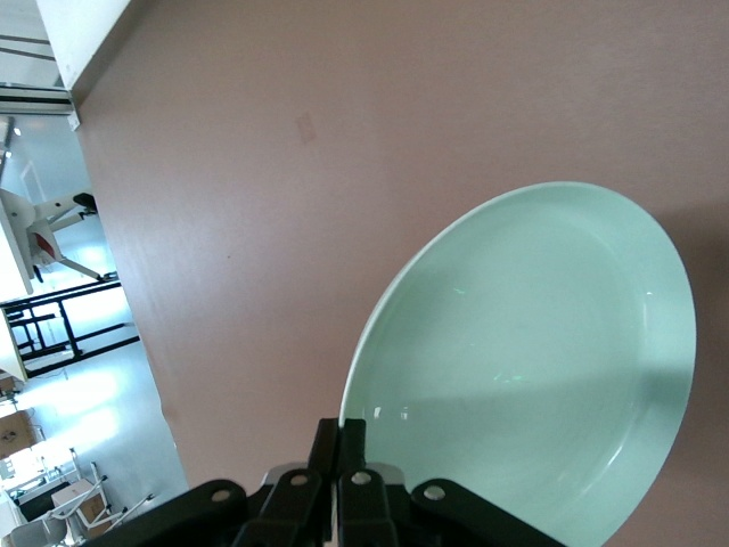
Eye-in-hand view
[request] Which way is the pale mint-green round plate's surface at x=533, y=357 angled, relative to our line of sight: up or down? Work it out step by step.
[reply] Normal (right, down, forward): (0.21, 0.25, -0.95)
Result: down
